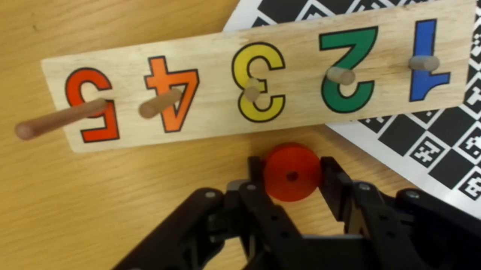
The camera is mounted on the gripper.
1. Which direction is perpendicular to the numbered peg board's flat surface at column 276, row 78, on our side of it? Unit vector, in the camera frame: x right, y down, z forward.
[-0.03, 0.32, -0.95]
